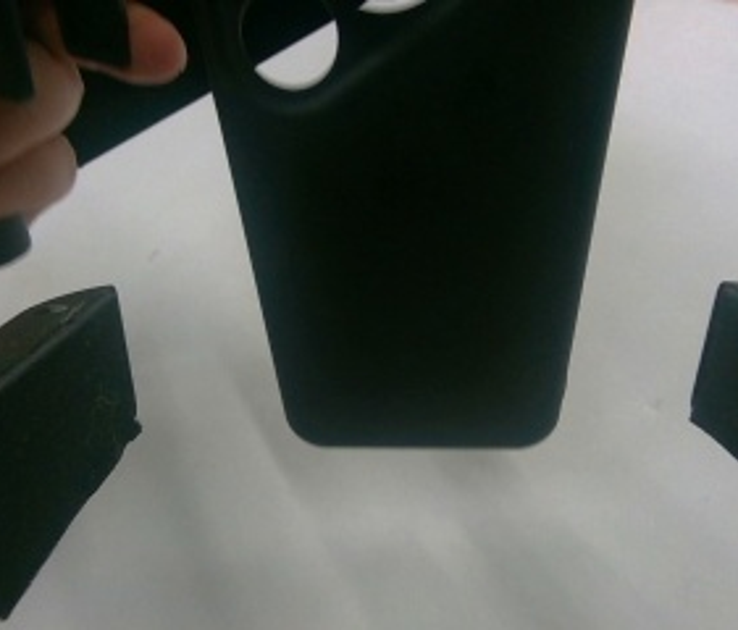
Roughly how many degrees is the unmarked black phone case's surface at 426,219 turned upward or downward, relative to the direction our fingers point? Down by 13°
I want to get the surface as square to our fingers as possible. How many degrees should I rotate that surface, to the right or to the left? Turn it right by 5°
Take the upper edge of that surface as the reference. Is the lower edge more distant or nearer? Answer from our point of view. More distant
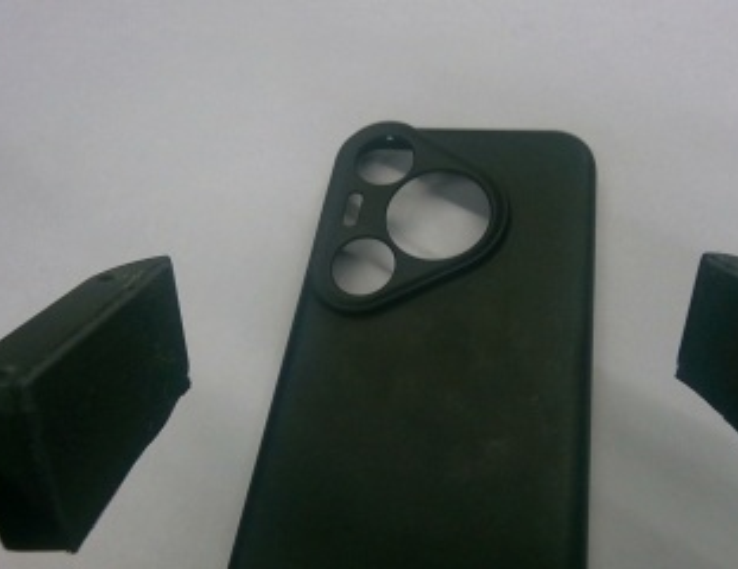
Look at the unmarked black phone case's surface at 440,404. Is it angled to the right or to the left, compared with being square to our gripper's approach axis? Left
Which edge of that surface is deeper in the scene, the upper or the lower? Upper
